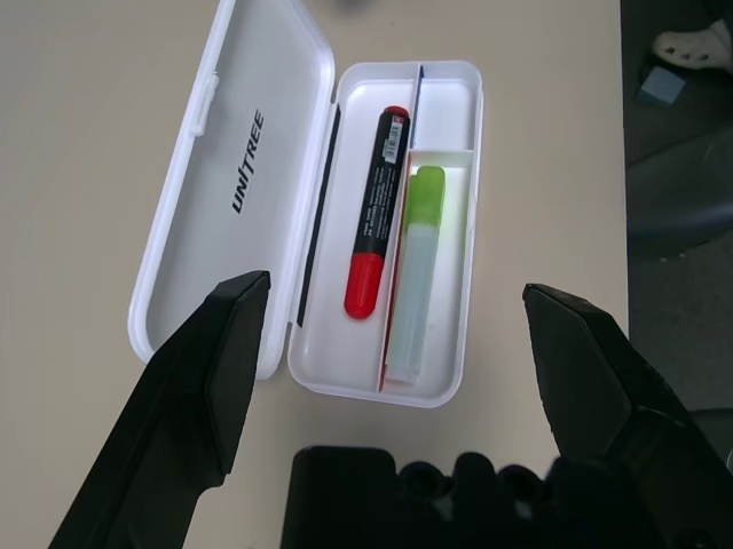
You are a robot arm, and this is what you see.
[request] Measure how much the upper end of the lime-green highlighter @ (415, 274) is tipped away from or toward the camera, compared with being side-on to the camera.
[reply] 8 degrees away
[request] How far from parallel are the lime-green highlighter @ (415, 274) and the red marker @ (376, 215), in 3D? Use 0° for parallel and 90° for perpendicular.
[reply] 9 degrees
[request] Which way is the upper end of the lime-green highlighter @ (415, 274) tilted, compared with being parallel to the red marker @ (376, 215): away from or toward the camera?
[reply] toward
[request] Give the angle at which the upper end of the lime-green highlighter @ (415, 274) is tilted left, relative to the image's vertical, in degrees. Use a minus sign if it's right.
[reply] -8
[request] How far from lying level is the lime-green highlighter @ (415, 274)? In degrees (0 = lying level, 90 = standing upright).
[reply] 10 degrees
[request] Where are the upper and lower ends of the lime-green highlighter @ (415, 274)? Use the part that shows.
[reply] (429, 166) and (400, 381)
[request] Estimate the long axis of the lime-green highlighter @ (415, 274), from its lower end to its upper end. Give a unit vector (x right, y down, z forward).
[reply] x=0.14, y=-0.98, z=0.11
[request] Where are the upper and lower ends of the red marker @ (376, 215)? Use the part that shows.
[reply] (397, 106) and (355, 318)
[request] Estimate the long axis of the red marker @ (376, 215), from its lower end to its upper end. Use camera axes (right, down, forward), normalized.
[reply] x=0.19, y=-0.95, z=0.27
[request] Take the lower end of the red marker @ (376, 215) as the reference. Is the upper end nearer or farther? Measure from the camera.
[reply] farther
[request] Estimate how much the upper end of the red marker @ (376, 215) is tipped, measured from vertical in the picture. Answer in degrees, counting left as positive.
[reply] -11
